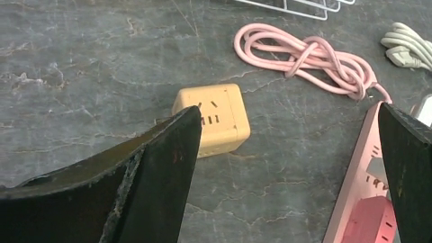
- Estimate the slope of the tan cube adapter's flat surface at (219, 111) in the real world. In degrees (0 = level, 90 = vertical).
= 1 degree.
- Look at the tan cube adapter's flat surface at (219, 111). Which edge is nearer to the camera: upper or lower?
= Lower.
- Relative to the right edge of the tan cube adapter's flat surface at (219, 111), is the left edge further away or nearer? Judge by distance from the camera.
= Nearer.
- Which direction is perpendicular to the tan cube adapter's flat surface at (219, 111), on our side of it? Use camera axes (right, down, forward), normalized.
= (0.22, -0.33, -0.92)
